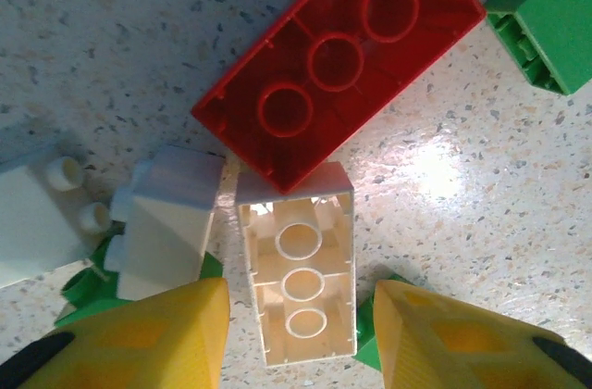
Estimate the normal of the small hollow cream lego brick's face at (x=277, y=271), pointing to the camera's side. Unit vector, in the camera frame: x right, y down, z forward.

(0.09, 0.47, -0.88)

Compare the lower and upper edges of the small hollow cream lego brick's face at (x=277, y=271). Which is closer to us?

Upper

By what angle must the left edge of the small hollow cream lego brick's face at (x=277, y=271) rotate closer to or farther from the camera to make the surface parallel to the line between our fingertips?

Turn it 7 degrees farther from the camera

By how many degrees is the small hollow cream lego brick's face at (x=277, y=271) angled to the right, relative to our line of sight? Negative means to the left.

4

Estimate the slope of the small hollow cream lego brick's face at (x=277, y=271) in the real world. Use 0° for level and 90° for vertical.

0 degrees

